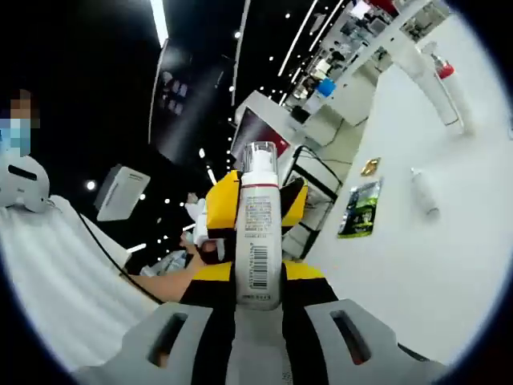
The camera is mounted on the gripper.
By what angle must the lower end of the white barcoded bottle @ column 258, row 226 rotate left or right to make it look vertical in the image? 0°.
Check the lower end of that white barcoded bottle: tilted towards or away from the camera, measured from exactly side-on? Towards.
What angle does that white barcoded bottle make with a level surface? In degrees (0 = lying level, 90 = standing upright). 30°.
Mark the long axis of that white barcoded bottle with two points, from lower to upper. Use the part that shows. column 259, row 310 and column 258, row 142
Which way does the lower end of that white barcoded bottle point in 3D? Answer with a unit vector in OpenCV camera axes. [0.00, 0.91, -0.41]
